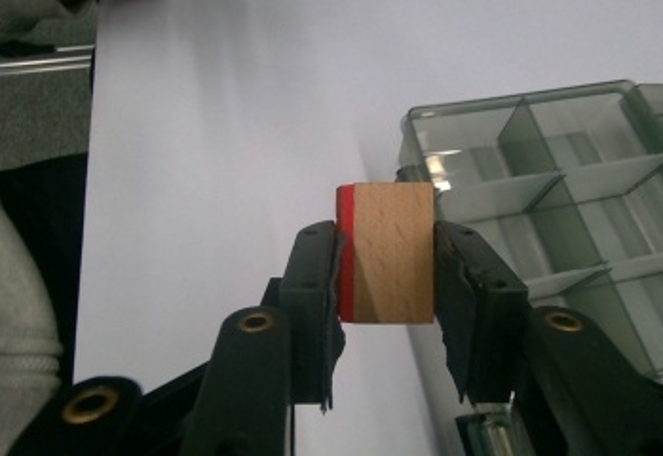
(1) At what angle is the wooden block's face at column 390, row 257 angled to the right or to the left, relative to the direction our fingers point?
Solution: right by 1 deg
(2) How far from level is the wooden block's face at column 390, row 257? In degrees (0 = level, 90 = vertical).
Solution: 28 deg
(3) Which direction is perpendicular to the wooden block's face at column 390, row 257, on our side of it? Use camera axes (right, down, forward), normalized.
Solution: (-0.02, 0.06, -1.00)
